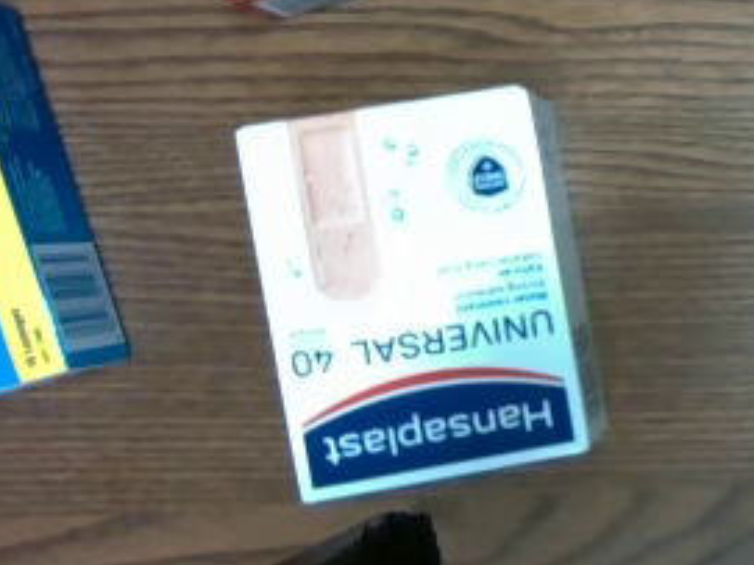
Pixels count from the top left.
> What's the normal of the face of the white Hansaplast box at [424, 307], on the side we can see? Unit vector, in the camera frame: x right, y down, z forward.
(-0.37, 0.04, -0.93)
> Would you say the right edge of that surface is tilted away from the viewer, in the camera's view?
no
